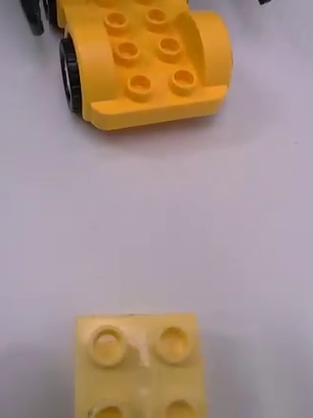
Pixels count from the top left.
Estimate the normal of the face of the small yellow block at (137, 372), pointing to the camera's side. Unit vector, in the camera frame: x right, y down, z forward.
[0.17, -0.50, -0.85]
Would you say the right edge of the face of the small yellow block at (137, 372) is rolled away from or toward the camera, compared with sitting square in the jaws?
away
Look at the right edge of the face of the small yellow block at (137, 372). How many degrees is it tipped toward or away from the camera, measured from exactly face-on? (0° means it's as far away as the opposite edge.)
8 deg away
